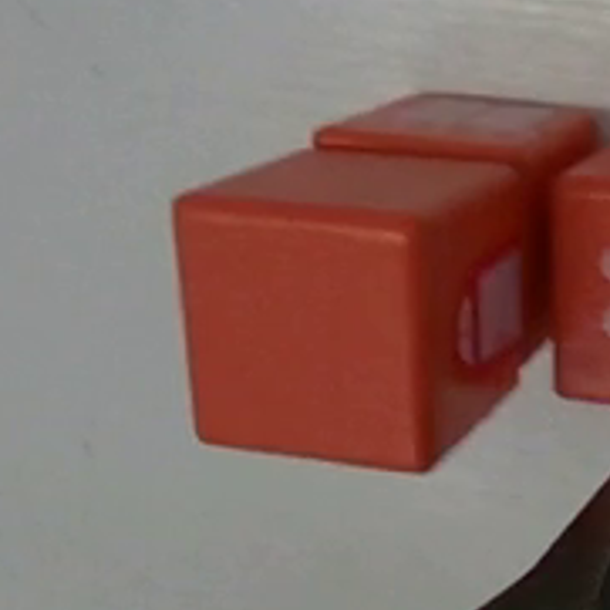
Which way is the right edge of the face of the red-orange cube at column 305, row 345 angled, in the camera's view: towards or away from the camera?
towards
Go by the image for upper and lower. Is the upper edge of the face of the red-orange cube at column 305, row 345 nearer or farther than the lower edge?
nearer
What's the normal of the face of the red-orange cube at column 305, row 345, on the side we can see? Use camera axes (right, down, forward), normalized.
(-0.50, 0.28, -0.82)
